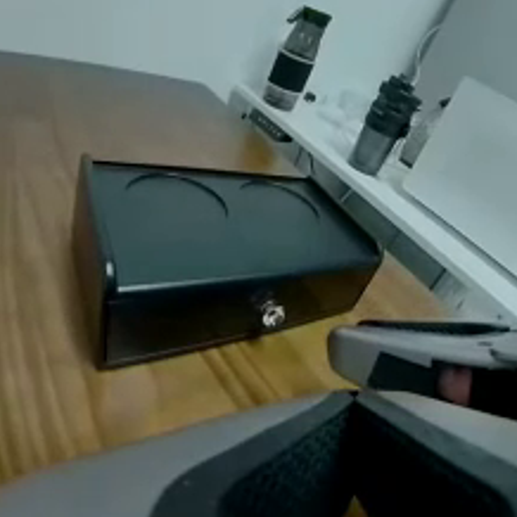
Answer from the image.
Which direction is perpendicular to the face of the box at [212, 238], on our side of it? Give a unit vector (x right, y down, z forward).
x=0.34, y=-0.72, z=-0.60
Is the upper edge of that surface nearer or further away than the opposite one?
further away
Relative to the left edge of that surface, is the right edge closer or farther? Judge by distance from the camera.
farther
